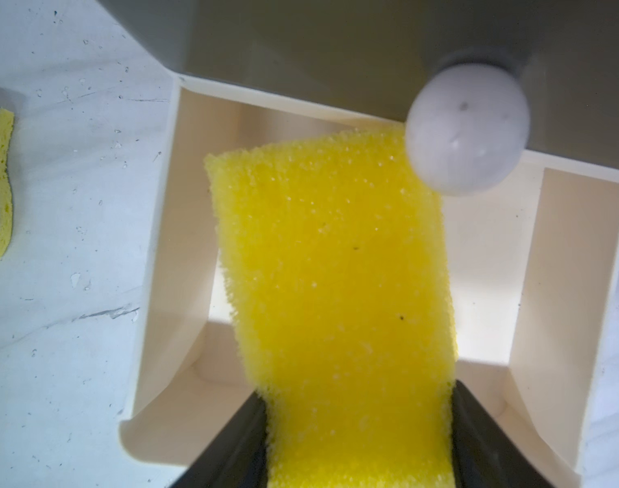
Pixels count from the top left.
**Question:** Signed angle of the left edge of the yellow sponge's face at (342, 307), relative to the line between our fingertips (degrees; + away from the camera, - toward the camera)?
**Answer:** -2

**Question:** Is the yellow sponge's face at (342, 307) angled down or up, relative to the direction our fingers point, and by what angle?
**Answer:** 25° up

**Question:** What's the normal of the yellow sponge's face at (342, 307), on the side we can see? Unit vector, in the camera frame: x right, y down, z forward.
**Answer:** (-0.16, 0.04, -0.99)

